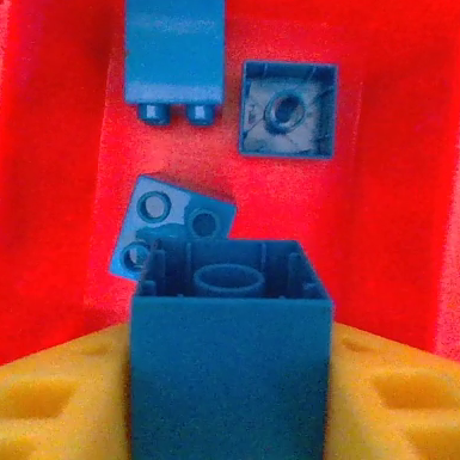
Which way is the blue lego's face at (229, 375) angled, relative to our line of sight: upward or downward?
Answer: Downward
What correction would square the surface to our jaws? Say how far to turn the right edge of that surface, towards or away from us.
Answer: Turn it 2° towards us
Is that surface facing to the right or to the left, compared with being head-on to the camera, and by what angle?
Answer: 3° to the right
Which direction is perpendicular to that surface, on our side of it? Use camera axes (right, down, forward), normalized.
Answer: [0.05, 0.24, -0.97]
